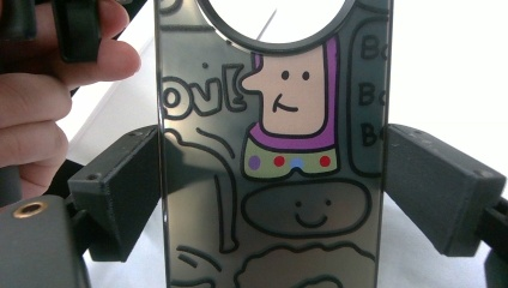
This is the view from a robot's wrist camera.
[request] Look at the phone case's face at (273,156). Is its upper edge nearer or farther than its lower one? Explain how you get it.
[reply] Normal (right, down, forward): x=0.01, y=0.11, z=-0.99
Result: Nearer.
